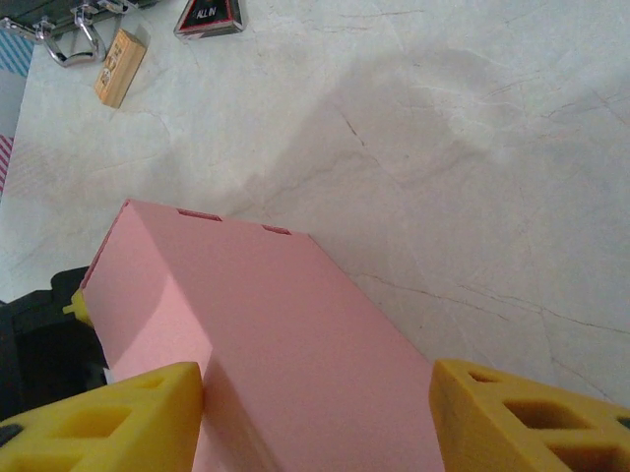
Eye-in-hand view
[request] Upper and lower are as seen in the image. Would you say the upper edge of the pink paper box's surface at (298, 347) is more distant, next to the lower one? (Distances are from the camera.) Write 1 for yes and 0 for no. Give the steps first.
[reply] Normal (right, down, forward): (0.54, -0.78, -0.31)
Result: 1
